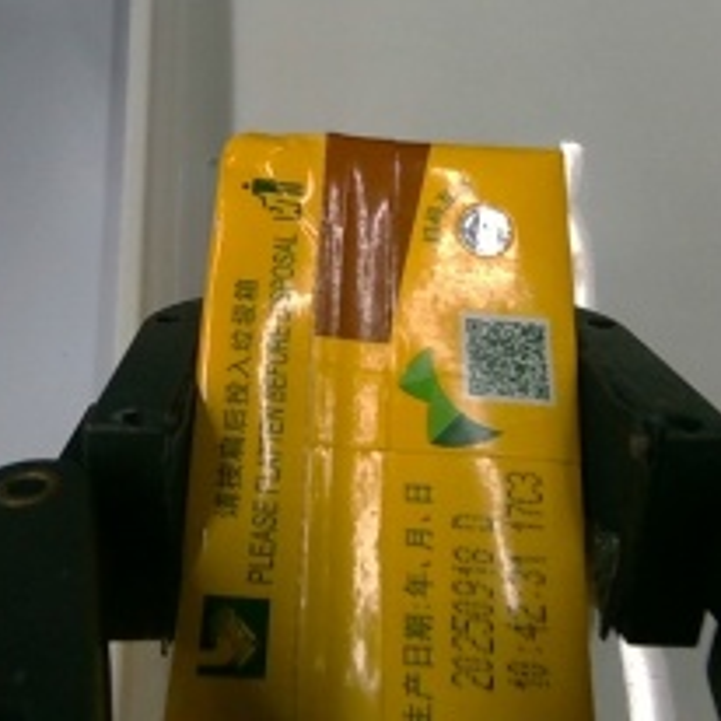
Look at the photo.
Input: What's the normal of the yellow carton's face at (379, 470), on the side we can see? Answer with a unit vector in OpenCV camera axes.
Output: x=0.08, y=-0.24, z=-0.97
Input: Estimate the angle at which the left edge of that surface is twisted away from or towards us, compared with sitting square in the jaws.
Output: 0°
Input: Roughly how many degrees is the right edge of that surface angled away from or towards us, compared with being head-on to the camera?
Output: away from us by 6°
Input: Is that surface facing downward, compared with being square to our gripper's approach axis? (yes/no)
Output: no
